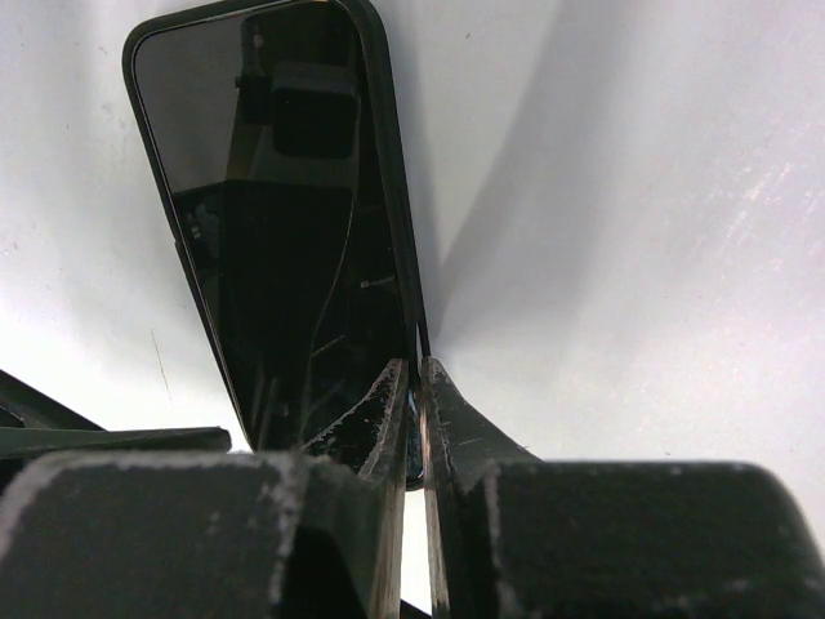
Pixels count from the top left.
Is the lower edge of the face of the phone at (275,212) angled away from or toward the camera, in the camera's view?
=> Away from the camera.
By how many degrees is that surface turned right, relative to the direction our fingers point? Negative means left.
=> -17
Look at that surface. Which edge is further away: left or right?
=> The left edge.
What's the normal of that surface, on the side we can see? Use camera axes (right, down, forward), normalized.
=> [-0.26, 0.42, -0.87]
